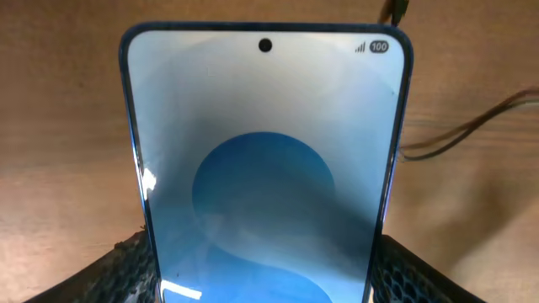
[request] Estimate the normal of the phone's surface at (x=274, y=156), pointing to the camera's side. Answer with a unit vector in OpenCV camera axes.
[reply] x=-0.02, y=0.32, z=-0.95
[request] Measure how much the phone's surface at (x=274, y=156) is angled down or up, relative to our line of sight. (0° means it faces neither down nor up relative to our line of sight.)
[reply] down by 20°
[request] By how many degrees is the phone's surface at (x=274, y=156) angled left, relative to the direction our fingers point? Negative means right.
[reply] 1
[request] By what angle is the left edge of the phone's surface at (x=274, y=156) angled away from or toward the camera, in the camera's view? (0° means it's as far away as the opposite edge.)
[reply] 0°
